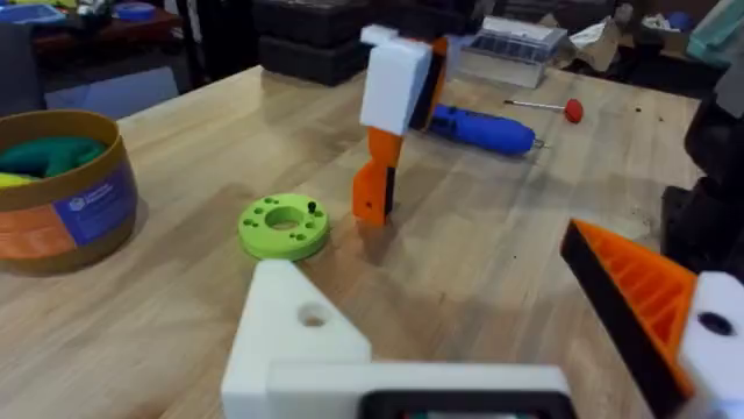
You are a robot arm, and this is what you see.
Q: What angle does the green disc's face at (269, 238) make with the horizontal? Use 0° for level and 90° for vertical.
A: 1°
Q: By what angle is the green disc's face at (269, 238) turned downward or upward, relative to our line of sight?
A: 48° up
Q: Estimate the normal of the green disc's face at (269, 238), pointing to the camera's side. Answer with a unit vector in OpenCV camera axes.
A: [0.04, -0.78, -0.62]
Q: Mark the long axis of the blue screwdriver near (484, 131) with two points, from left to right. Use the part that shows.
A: (432, 117) and (540, 146)
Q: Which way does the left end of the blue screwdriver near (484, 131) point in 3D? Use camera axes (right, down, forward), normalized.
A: [-0.87, -0.33, 0.37]
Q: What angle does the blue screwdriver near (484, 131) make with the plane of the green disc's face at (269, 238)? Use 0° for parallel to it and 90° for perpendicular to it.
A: 0°
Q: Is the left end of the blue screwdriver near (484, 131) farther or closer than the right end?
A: Farther
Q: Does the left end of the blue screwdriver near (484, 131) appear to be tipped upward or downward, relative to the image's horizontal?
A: Up
